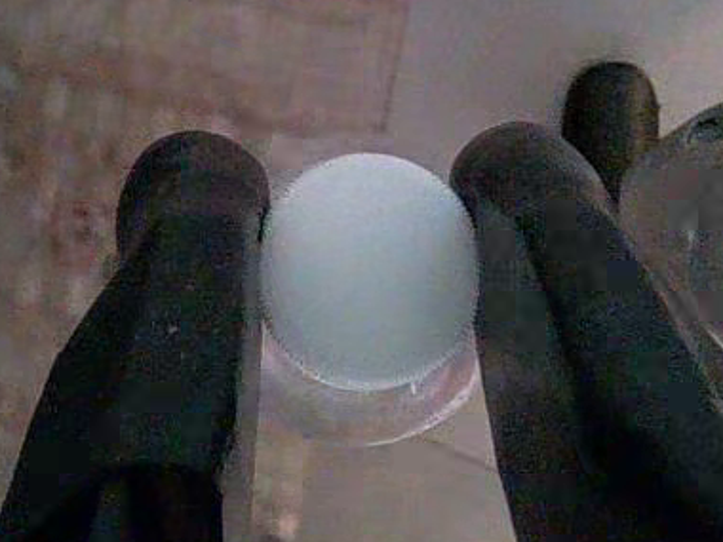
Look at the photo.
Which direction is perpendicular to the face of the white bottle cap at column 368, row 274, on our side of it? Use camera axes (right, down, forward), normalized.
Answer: (0.06, -0.09, -0.99)
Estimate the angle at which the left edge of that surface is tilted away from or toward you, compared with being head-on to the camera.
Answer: 4 degrees toward me.
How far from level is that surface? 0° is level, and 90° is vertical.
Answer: 23 degrees.
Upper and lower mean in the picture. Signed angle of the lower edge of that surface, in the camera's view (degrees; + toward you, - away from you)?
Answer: 5
